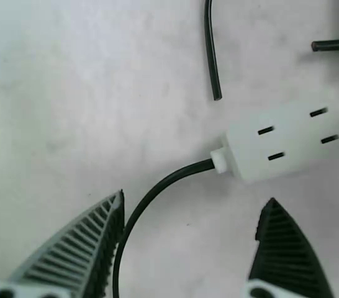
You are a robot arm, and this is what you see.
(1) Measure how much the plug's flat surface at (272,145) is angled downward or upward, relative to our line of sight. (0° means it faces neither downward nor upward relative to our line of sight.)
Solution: 3 degrees upward
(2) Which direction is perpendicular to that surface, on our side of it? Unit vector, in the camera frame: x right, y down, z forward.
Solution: x=-0.11, y=-0.03, z=-0.99
